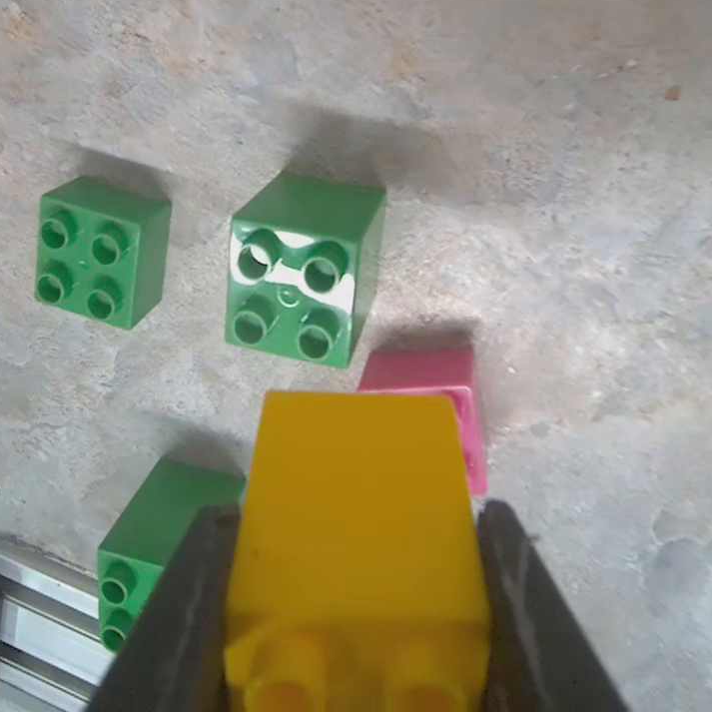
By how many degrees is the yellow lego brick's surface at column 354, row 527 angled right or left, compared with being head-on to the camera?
Right by 2 deg
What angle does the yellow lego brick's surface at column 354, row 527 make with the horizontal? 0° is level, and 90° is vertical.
80 deg
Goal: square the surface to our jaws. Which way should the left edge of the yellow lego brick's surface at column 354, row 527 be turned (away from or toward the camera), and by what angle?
Turn it away from the camera by 1 deg
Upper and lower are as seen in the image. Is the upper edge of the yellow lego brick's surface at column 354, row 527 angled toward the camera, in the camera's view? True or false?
False
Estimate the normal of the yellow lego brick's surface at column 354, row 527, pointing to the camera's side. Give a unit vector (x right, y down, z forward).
x=0.03, y=-0.76, z=-0.64
